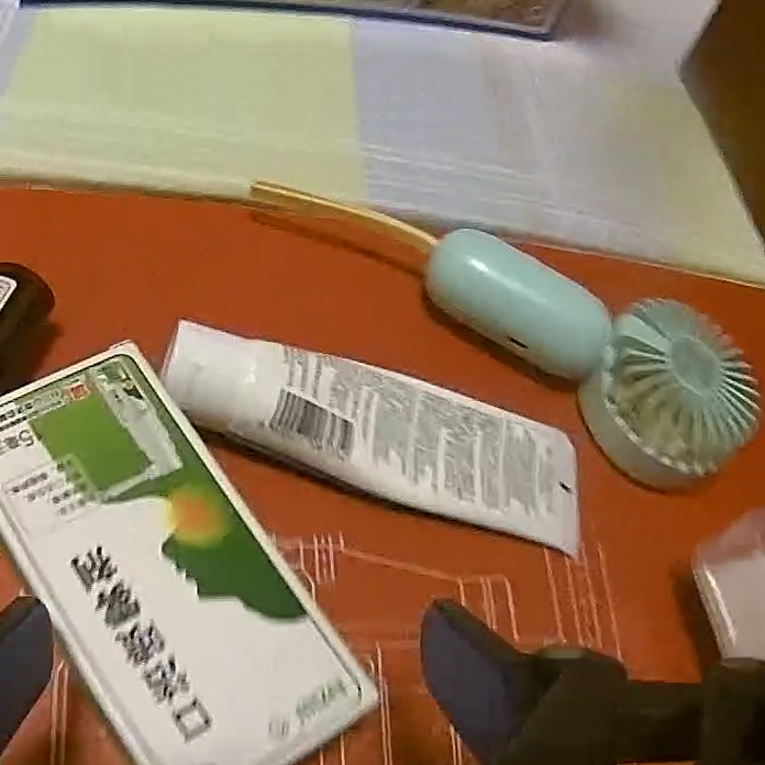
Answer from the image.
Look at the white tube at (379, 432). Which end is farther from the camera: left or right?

Right

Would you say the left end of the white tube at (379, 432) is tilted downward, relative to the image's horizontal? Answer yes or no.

No

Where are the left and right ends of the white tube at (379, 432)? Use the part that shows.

(164, 361) and (592, 504)

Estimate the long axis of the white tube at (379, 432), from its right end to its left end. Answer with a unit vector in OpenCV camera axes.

(-0.86, -0.31, -0.40)

